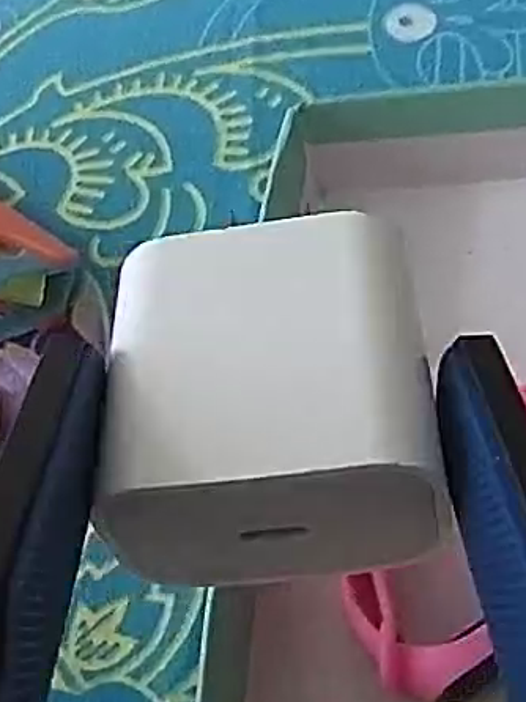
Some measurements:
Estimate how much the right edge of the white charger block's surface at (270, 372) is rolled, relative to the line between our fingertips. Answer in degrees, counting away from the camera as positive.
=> -12
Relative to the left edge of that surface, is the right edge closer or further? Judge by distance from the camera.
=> closer
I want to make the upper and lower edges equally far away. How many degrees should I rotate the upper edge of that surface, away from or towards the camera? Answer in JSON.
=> {"turn": "towards", "degrees": 38}
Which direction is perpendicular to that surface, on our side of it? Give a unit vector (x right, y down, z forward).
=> x=-0.20, y=-0.62, z=-0.76
